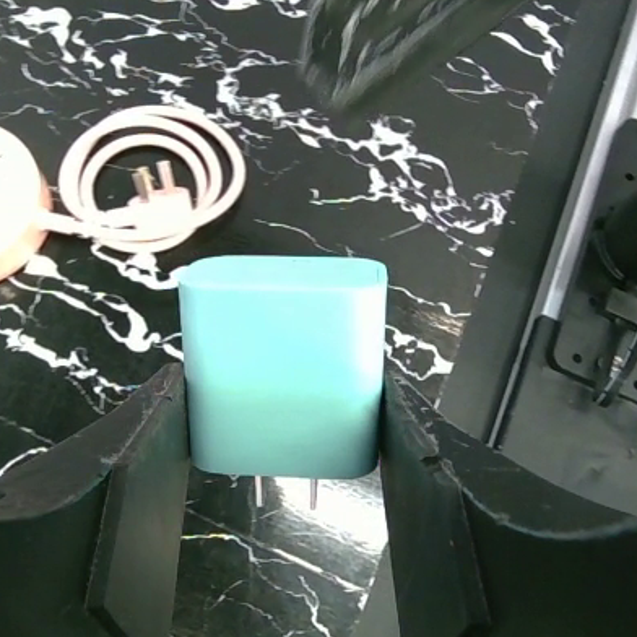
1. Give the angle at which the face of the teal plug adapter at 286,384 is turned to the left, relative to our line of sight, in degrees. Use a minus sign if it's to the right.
4
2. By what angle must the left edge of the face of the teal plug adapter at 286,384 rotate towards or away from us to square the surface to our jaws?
turn it towards us by 3 degrees
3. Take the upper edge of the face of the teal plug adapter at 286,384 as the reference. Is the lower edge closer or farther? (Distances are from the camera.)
farther
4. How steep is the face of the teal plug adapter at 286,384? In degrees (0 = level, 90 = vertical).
36 degrees
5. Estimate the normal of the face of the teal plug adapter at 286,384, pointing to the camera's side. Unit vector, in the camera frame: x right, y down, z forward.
x=-0.01, y=0.29, z=-0.96
